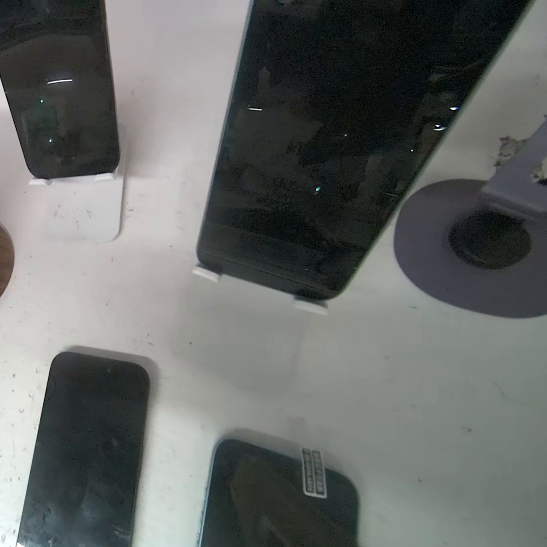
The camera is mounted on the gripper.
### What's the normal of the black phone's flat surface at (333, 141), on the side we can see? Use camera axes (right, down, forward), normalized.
[-0.13, 0.59, -0.79]

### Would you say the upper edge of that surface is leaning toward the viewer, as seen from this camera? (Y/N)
Y

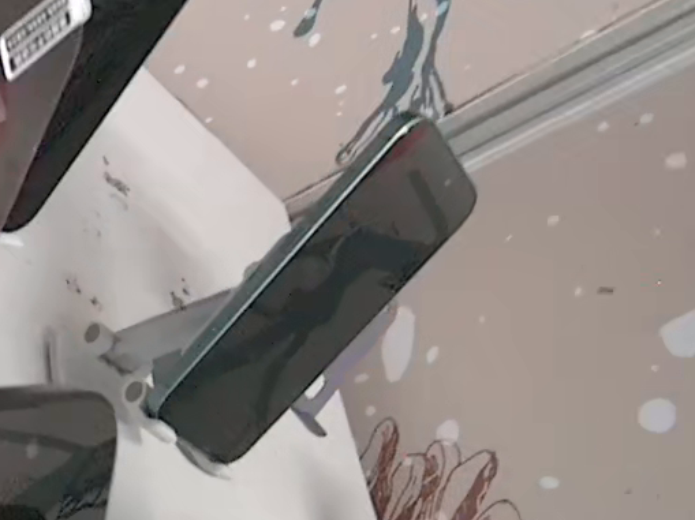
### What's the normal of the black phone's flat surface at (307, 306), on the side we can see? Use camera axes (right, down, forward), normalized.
[0.63, 0.51, -0.59]

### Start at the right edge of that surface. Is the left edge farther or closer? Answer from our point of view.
Closer

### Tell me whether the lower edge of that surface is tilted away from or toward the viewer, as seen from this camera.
Away from the viewer

